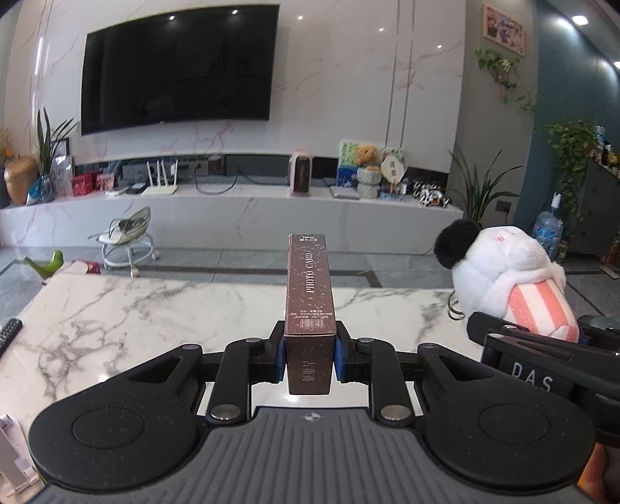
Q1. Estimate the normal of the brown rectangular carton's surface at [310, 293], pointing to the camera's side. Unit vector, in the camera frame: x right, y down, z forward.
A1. x=-0.01, y=-0.81, z=-0.59

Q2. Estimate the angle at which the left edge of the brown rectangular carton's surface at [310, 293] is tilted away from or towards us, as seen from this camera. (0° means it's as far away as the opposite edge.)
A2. away from us by 1°

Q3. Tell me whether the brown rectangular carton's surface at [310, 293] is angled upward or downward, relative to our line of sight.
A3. upward

